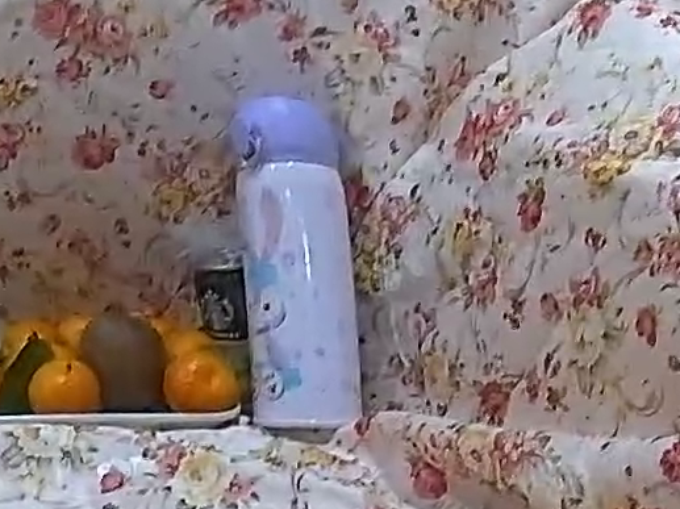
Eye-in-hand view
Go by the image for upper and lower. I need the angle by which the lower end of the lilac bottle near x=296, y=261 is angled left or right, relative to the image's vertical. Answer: 7° right
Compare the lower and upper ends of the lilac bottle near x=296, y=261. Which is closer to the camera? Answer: Lower
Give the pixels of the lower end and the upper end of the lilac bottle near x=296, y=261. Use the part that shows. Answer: x=310, y=429 and x=272, y=97
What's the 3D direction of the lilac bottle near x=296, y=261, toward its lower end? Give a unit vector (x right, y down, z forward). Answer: [0.07, 0.99, -0.15]
